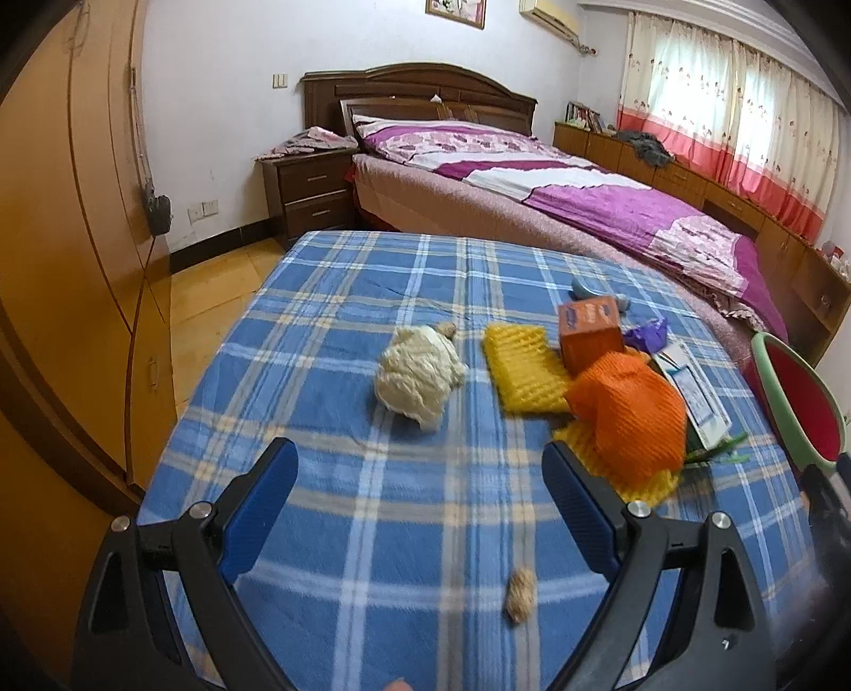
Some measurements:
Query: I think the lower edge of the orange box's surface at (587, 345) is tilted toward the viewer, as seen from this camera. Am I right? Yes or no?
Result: No.
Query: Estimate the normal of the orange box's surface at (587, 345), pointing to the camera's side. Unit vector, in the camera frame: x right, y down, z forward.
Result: (-0.35, 0.55, -0.75)
